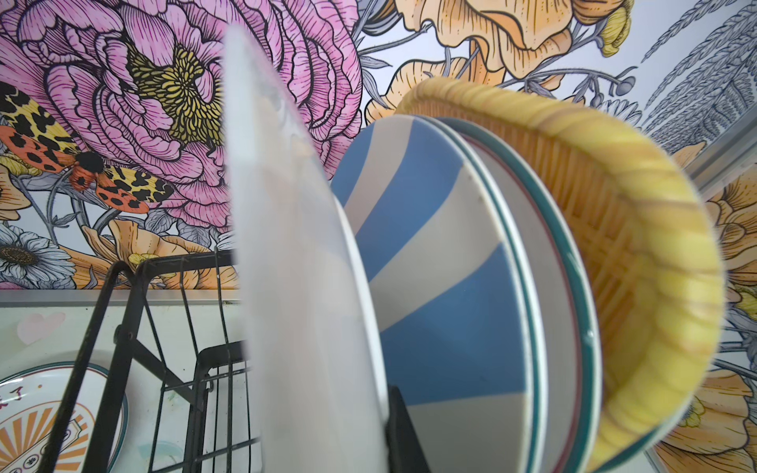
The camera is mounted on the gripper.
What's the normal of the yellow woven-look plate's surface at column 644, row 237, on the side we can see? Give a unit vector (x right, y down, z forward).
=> x=-0.93, y=0.09, z=-0.35
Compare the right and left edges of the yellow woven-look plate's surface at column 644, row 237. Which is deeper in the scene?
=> left
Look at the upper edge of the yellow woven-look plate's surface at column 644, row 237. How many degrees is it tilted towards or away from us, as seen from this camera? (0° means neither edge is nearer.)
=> towards by 6°
